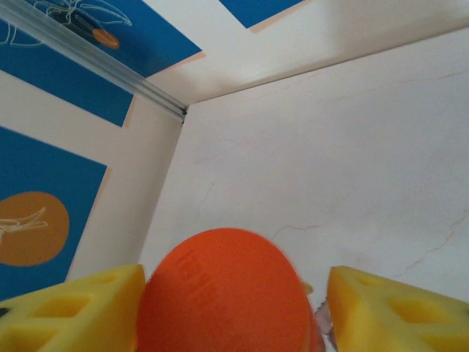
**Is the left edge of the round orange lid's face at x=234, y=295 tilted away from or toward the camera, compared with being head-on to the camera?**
Away

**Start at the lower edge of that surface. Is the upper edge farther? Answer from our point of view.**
Yes

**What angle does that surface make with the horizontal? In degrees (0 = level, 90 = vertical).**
27 deg

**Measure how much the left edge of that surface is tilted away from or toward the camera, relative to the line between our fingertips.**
Away by 16 deg

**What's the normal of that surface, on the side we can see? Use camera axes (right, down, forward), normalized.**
x=-0.28, y=-0.53, z=-0.80

